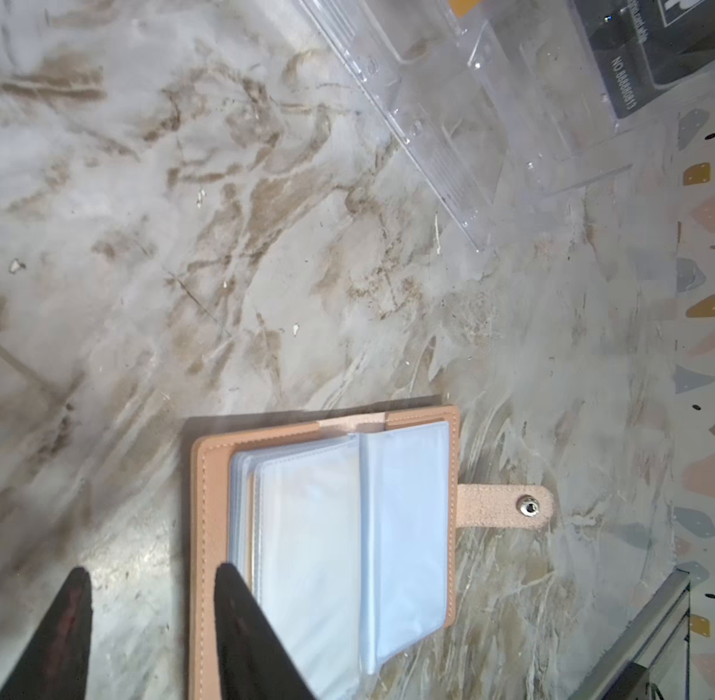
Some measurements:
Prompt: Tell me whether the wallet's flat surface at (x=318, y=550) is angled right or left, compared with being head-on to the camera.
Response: Right

